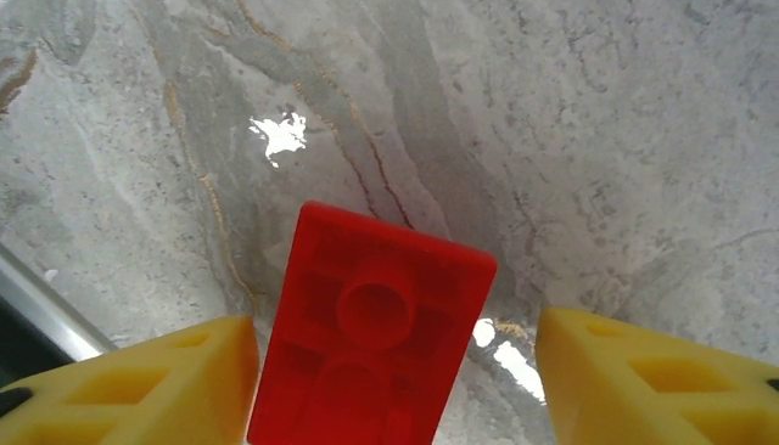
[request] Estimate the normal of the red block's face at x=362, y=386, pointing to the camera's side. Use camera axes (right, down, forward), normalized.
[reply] x=-0.09, y=0.34, z=-0.94
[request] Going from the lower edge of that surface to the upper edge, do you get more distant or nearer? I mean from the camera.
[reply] Nearer.
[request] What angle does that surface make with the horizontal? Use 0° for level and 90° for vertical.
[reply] 2°.
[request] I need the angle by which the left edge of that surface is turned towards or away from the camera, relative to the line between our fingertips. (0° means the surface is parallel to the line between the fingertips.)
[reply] Away by 5°.
